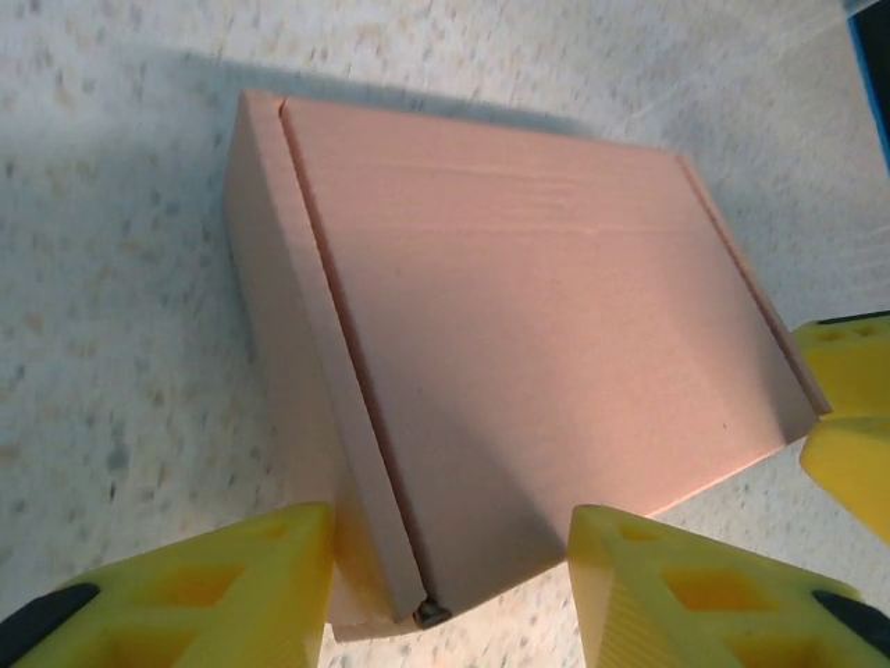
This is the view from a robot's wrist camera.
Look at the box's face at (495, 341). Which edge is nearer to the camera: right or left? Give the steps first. Normal (right, down, forward): (0.48, -0.40, -0.78)
Result: left
